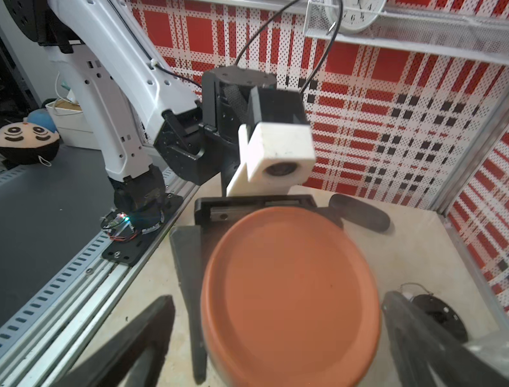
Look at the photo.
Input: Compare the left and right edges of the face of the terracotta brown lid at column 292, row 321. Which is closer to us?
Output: The left edge
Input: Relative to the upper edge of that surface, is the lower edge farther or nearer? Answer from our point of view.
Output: Nearer
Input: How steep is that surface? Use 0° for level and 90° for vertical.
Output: 3°
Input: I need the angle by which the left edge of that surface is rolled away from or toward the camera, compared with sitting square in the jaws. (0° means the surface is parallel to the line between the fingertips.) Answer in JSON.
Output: {"direction": "toward", "degrees": 9}
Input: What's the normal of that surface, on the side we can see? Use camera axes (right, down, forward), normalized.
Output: (0.10, -0.76, -0.65)
